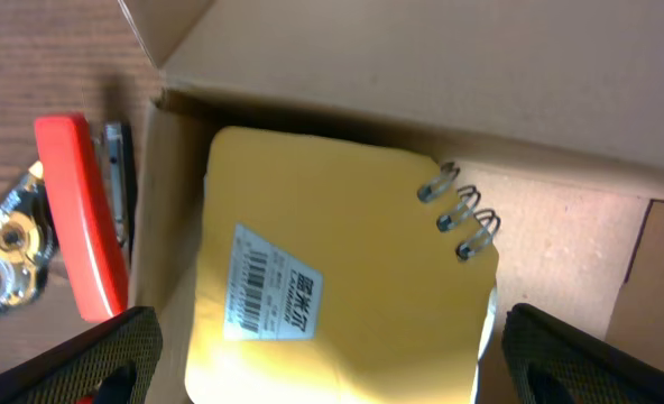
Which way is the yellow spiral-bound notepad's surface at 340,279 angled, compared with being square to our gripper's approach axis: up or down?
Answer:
Up.
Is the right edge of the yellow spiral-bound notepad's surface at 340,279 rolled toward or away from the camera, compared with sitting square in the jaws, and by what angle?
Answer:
Toward the camera by 6°.
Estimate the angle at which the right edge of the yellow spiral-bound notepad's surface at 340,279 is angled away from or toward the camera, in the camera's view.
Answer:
Toward the camera by 5°.
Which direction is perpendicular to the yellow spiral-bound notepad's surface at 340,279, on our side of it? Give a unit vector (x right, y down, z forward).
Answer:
x=-0.10, y=-0.04, z=-0.99
